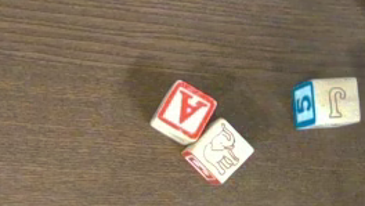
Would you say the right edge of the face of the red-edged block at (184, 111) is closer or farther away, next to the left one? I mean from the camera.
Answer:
farther away
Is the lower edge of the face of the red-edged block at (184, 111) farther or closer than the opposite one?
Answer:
closer
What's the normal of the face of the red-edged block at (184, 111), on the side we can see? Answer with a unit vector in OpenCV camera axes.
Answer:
(0.18, -0.17, -0.97)
